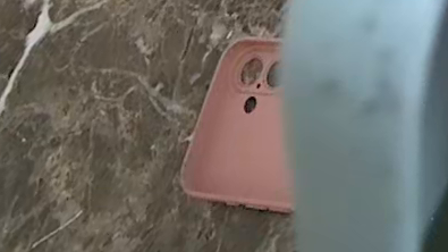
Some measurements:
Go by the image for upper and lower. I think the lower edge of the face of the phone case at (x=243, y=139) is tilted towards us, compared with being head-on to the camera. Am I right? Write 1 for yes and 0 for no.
1
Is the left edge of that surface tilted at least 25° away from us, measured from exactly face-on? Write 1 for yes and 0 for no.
1
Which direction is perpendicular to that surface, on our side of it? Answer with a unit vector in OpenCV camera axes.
[-0.55, -0.31, -0.77]
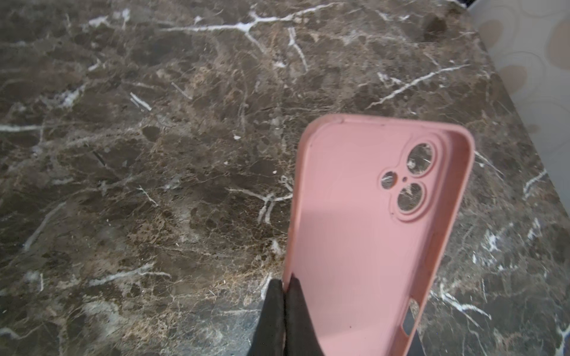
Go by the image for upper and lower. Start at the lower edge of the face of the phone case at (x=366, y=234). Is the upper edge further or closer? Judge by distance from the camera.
closer
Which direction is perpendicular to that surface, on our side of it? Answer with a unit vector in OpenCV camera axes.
[0.18, 0.27, -0.95]
